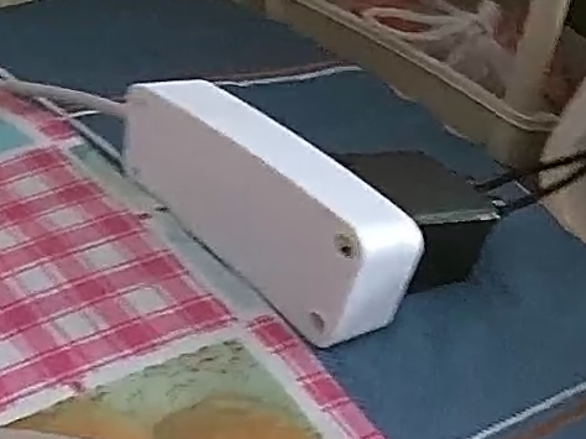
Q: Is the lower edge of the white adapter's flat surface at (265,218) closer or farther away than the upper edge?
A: Farther away.
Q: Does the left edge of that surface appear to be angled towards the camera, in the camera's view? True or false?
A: False.
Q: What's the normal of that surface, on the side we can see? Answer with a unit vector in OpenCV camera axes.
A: [-0.71, 0.16, -0.69]
